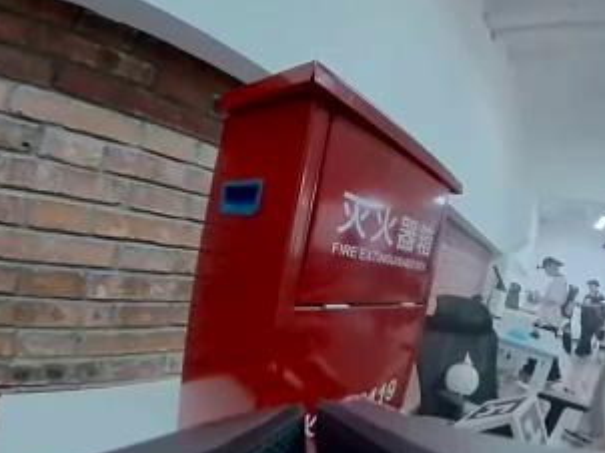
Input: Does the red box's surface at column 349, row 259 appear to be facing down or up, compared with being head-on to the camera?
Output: down
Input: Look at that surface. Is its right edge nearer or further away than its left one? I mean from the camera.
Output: further away
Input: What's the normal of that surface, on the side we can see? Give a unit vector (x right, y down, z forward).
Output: x=0.65, y=0.10, z=-0.76
